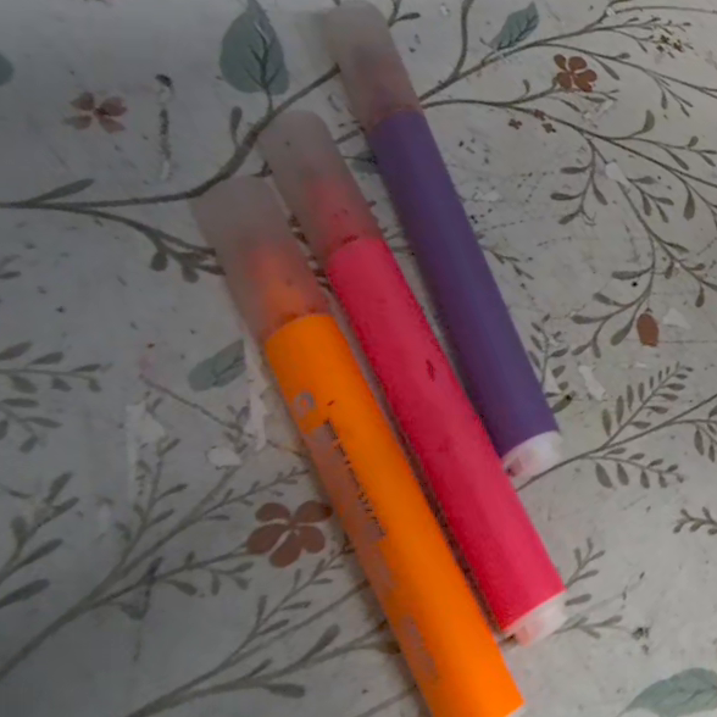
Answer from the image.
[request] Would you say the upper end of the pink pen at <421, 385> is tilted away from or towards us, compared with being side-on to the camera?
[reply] Away from us
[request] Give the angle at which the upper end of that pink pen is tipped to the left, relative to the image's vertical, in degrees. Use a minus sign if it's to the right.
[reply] 27
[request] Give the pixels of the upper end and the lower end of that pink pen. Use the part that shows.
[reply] <284, 112> and <547, 634>
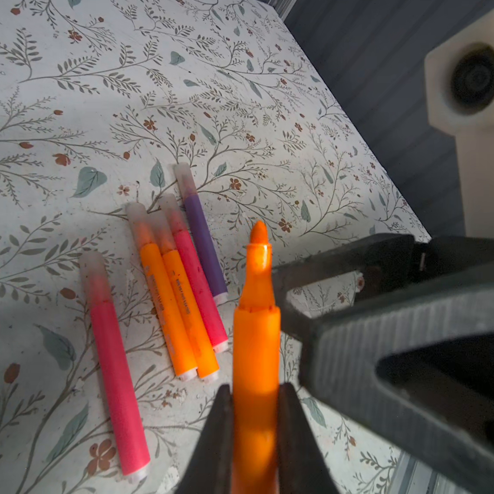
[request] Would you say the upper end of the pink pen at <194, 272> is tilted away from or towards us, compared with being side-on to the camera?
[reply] Away from us
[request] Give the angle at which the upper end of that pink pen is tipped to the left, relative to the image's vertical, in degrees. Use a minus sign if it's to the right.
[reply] 20
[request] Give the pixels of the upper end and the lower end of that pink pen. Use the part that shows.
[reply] <166, 194> and <223, 351>
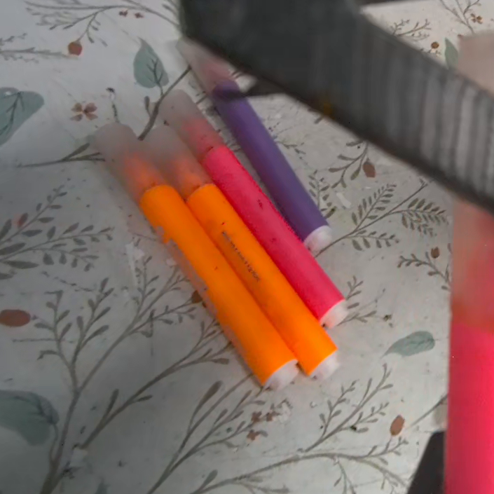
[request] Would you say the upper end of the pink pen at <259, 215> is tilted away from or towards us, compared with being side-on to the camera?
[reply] Away from us
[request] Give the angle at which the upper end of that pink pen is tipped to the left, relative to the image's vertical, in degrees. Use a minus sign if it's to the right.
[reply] 37
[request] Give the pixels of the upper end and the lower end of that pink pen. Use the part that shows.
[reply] <168, 94> and <340, 322>
